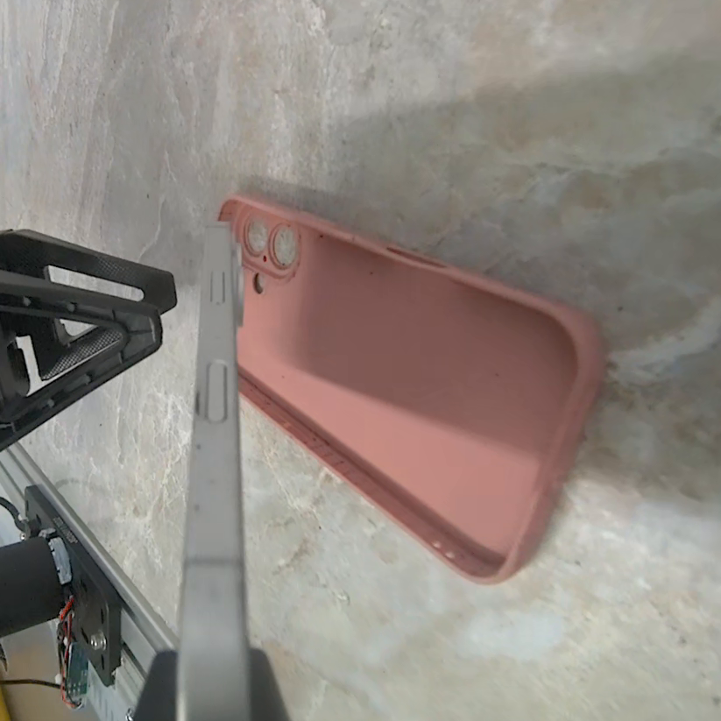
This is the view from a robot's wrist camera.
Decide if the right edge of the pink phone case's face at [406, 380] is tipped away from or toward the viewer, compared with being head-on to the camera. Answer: toward
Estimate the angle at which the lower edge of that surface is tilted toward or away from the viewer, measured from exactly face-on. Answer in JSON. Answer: {"direction": "away", "degrees": 10}
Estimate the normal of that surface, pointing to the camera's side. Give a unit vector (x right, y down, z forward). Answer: [-0.68, 0.12, -0.72]
